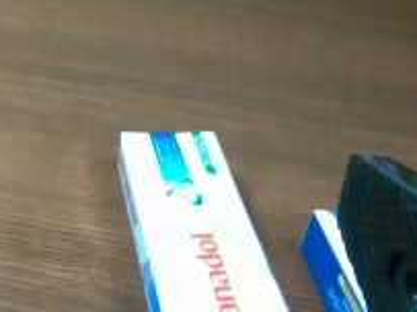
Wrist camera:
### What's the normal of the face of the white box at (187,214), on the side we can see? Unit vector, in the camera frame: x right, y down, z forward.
x=0.18, y=-0.74, z=-0.65

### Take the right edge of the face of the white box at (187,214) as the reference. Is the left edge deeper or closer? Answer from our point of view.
closer

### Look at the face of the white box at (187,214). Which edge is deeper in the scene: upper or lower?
upper

